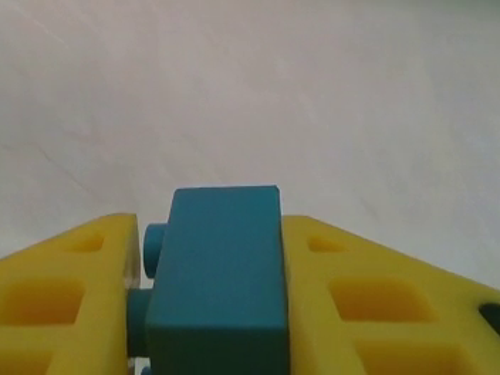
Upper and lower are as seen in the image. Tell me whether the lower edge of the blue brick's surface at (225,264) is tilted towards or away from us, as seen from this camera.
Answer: towards
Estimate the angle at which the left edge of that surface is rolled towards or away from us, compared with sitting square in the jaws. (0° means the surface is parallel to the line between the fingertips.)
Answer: 5° away
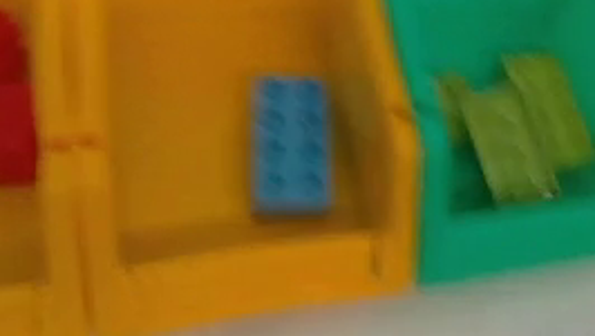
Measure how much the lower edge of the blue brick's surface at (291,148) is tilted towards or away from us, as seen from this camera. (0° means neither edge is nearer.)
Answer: 29° towards
